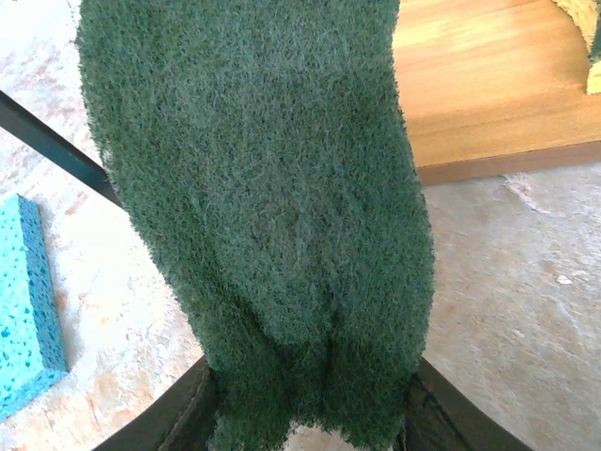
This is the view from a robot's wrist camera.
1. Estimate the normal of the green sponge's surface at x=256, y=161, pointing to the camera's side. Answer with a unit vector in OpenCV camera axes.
x=-0.03, y=0.15, z=-0.99
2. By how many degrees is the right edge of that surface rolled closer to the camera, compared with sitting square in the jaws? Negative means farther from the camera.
0
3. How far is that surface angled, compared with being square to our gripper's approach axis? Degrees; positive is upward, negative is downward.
18
